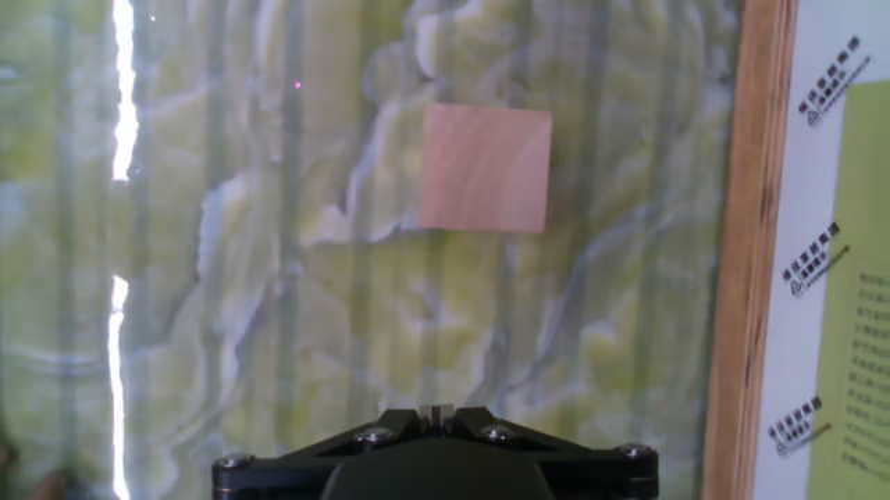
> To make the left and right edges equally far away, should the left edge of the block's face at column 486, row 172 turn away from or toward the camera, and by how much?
Turn it away from the camera by 4°
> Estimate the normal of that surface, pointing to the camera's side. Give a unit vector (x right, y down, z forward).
x=0.01, y=0.14, z=-0.99
